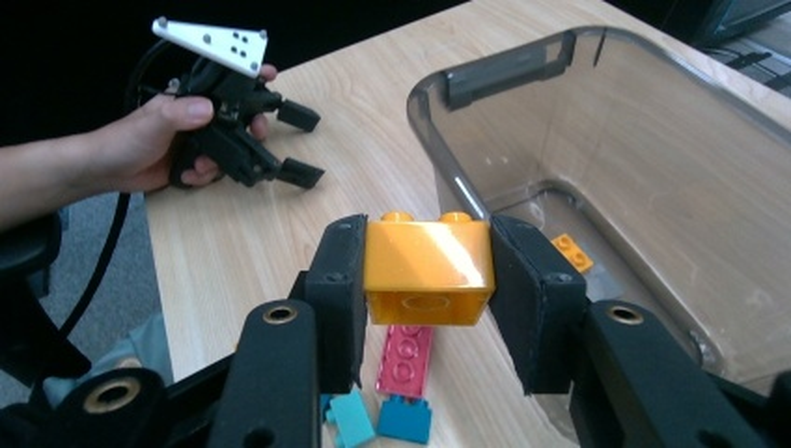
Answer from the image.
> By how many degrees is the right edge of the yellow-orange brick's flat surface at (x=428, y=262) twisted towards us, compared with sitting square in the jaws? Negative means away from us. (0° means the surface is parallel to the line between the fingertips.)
0
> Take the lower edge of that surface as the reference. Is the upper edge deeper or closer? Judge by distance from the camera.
deeper
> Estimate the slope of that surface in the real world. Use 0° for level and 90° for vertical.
9°
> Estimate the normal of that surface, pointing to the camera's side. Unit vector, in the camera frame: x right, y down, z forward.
(0.01, -0.48, -0.88)
